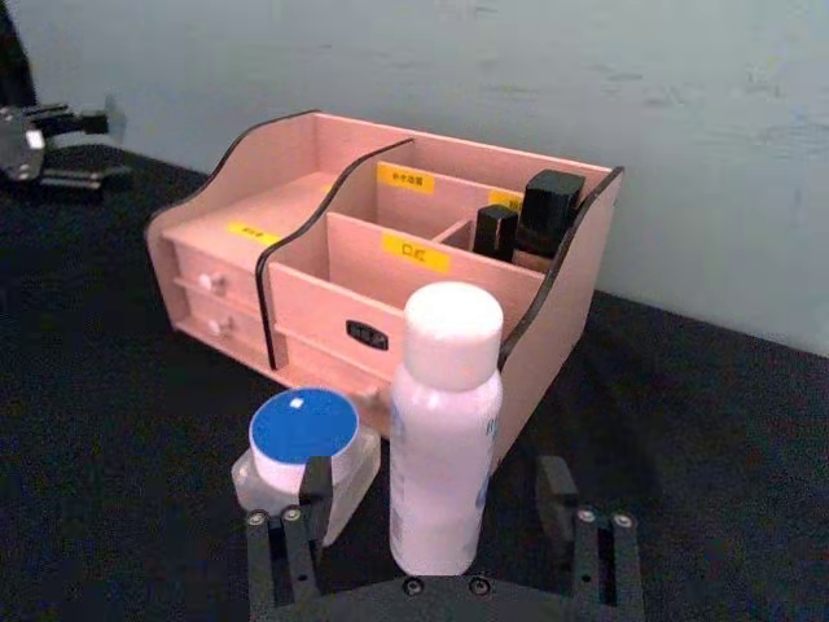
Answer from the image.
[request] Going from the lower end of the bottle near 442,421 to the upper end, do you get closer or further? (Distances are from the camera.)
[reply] Closer
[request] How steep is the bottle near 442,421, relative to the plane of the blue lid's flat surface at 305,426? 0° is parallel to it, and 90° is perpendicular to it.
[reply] 85 degrees
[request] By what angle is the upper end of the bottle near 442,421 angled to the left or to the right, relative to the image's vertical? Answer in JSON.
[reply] {"direction": "right", "degrees": 4}
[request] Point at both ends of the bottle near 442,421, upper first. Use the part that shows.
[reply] 451,282 and 431,576
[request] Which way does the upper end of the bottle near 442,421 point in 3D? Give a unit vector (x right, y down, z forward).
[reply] [0.02, -0.88, -0.48]
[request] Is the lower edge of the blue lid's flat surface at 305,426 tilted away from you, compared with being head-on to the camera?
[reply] No
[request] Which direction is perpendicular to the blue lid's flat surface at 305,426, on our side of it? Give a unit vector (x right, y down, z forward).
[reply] [0.00, -0.83, -0.56]
